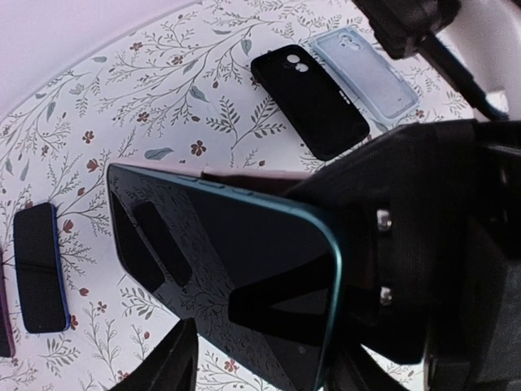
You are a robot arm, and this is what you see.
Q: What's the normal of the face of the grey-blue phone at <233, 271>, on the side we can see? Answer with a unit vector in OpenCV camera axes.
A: [-0.63, 0.21, -0.75]
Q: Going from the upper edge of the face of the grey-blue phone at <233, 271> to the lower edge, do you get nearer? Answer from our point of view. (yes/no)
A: No.
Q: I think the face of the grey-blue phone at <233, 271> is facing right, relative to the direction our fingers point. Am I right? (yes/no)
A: No.
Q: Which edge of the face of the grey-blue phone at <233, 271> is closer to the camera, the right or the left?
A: The right edge.
